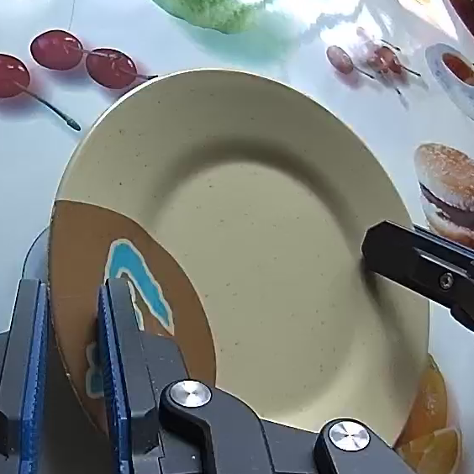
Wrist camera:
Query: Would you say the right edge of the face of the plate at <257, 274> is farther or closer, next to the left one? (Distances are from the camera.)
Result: farther
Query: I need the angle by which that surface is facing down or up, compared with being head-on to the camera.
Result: 12 degrees up
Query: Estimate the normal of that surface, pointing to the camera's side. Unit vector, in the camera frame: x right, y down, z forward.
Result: [0.55, -0.23, -0.80]
